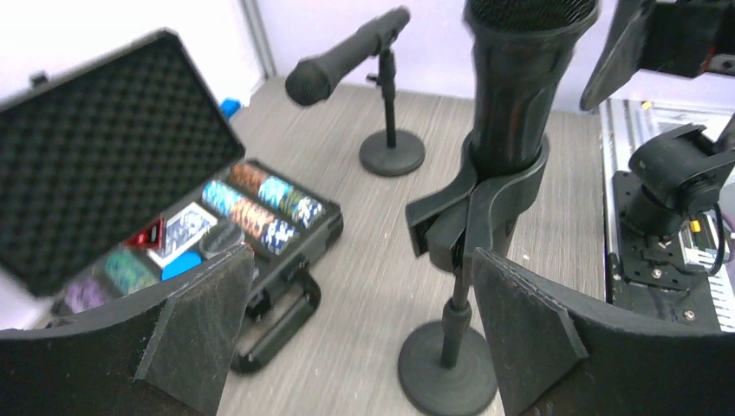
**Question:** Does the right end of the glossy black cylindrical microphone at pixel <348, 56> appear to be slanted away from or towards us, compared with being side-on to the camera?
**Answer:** Away.

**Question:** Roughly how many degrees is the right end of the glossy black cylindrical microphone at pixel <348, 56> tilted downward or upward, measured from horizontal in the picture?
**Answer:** 35 deg up.

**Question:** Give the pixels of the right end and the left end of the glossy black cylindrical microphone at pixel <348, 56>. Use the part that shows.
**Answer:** <409, 13> and <290, 97>

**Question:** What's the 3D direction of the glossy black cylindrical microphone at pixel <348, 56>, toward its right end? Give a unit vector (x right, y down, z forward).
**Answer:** x=0.53, y=-0.63, z=0.57

